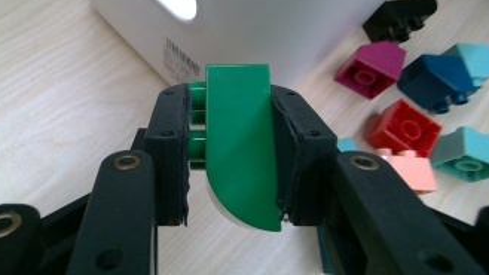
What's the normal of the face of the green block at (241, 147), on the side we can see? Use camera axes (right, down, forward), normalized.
(0.06, -0.27, -0.96)

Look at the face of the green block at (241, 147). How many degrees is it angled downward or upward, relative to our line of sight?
up by 14°

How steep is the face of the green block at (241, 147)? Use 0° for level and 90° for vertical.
11°

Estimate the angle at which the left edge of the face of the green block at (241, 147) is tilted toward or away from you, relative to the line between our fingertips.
away by 4°

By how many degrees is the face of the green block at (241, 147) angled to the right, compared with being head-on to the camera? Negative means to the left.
3

